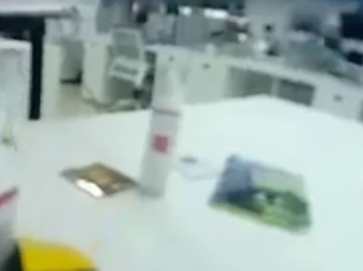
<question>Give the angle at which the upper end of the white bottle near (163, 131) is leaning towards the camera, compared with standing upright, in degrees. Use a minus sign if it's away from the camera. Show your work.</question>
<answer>Ends: upper (171, 66); lower (150, 195)
Axis, lower to upper (right, down, forward): (0.17, -0.96, -0.21)
Up: (0.17, -0.95, -0.27)
Result: -3</answer>
